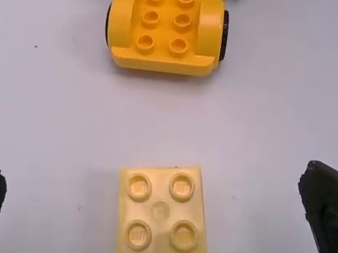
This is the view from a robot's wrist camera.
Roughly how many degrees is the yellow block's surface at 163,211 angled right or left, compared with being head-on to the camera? 0°.
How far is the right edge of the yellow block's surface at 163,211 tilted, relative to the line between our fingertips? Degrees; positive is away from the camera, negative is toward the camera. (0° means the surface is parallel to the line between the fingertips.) -1
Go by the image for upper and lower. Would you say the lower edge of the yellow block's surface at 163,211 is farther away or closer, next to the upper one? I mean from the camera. Closer.
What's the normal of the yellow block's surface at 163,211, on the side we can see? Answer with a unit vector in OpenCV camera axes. (0.02, -0.42, -0.91)
